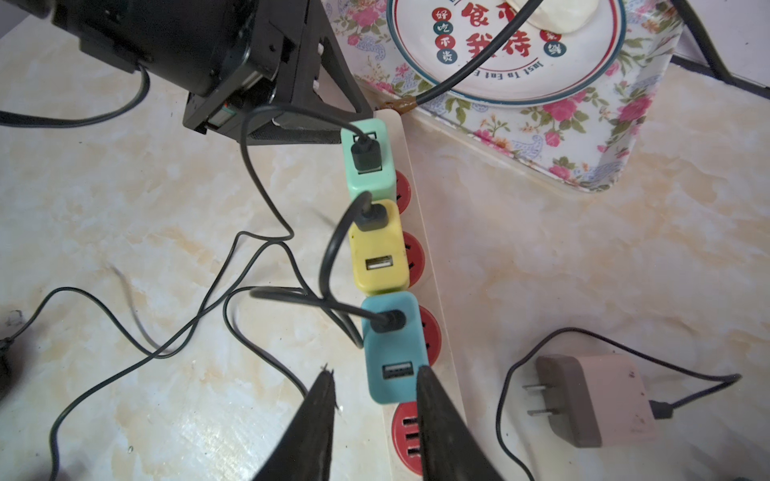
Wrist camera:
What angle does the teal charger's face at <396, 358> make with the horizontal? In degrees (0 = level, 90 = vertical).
3°
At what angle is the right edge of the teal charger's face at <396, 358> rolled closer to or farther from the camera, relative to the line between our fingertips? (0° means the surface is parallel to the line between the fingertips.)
closer to the camera by 3°
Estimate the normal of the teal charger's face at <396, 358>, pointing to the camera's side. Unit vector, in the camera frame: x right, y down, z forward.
x=-0.02, y=-0.23, z=-0.97
